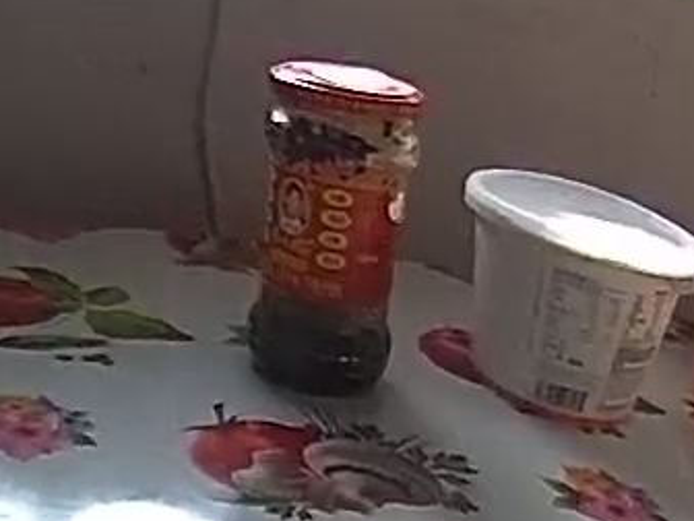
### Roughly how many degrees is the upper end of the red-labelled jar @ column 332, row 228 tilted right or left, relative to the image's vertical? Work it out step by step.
Ends: upper column 346, row 62; lower column 311, row 393
Result: right by 6 degrees

